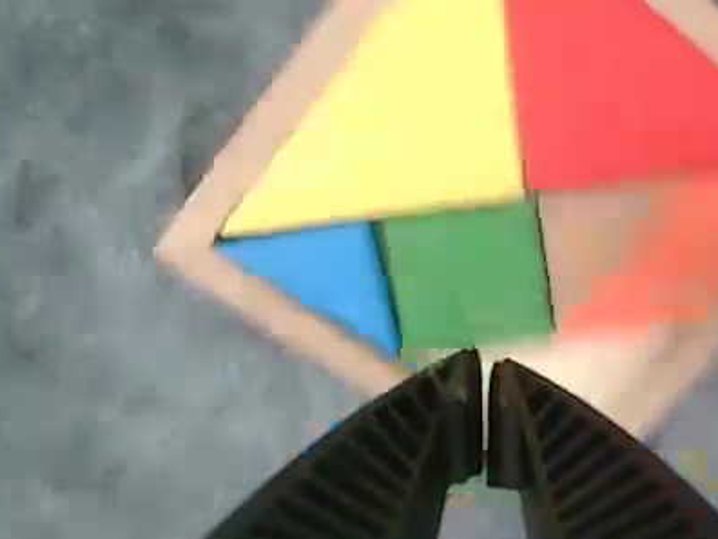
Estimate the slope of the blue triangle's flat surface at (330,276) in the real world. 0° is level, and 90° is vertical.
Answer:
3°
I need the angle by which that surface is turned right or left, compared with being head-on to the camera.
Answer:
left by 12°
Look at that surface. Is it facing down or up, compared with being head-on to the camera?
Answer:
down
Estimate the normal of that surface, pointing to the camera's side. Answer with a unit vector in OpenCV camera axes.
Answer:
[-0.16, 0.28, -0.94]
